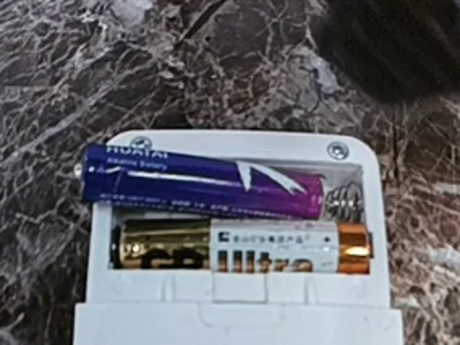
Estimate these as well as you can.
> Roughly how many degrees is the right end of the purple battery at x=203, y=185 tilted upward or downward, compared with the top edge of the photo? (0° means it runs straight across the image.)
Down by 6 degrees
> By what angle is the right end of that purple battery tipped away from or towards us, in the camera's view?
Away by 7 degrees
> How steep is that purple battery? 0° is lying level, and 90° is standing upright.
10 degrees
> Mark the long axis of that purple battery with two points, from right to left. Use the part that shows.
x=324, y=201 and x=81, y=176
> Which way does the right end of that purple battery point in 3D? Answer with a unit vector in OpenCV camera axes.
(0.98, 0.12, 0.16)
